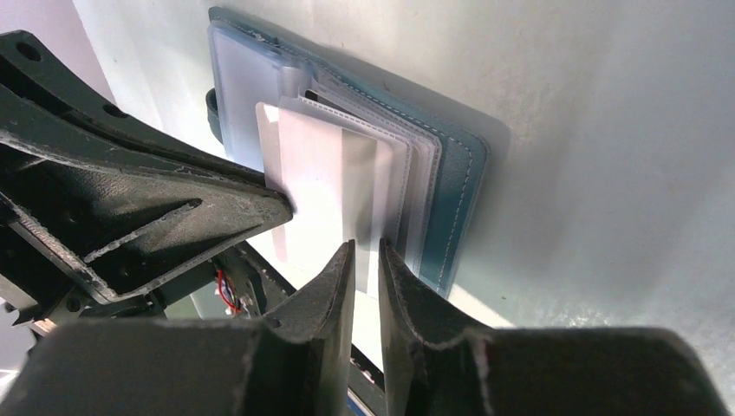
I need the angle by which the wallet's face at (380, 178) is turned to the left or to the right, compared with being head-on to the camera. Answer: 30 degrees to the left
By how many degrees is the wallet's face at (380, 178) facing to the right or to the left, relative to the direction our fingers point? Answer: 29 degrees to the left
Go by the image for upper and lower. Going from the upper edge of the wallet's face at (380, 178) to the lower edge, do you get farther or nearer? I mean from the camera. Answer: farther
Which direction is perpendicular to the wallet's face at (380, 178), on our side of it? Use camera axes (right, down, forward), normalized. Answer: [-0.48, 0.49, -0.73]
